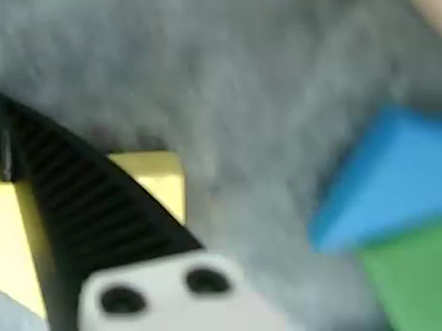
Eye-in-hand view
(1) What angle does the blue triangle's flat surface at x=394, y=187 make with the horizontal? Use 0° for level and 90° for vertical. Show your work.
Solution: Normal (right, down, forward): x=0.18, y=0.57, z=-0.80
Up: x=0.20, y=0.55, z=-0.81
Result: 2°
